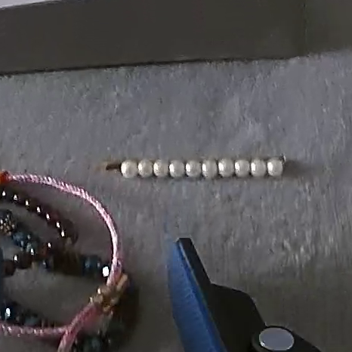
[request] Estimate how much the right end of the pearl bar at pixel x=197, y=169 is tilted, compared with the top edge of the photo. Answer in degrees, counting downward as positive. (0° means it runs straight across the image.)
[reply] -1
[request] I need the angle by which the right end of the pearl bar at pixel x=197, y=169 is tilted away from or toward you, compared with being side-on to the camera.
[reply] 5 degrees toward
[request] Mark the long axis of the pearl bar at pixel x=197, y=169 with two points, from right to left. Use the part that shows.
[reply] x=288, y=168 and x=106, y=170
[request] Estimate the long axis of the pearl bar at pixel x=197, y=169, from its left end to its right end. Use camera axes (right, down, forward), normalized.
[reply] [0.99, 0.00, -0.14]
